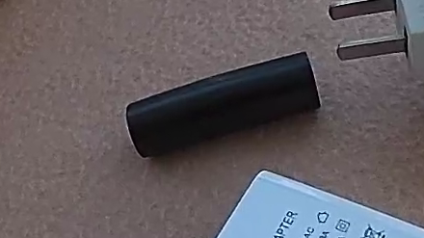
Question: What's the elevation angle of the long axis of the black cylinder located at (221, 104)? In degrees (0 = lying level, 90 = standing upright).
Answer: 1°

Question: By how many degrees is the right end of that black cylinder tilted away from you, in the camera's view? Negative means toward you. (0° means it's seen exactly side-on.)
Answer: -7

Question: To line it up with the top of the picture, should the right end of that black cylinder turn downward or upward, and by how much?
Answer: turn it downward by 17°

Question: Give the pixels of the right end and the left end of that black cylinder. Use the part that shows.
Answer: (315, 78) and (129, 134)

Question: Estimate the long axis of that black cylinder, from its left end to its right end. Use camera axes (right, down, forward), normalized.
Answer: [0.95, -0.28, -0.14]

